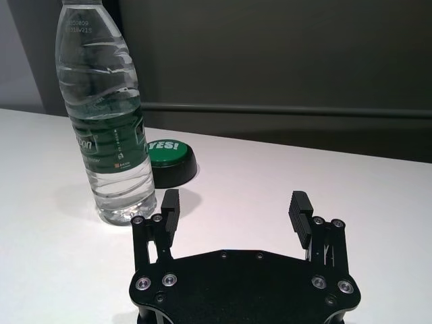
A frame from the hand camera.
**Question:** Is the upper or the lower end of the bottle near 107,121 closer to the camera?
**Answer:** Upper

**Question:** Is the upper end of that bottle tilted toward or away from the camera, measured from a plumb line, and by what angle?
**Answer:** 0 degrees

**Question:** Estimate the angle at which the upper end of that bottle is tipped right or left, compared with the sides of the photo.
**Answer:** Left by 13 degrees

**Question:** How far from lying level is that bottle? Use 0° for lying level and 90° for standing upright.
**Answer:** 89 degrees

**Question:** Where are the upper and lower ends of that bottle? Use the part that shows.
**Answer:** 79,0 and 130,223

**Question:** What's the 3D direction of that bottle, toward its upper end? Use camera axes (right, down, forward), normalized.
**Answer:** [-0.02, -0.87, -0.49]

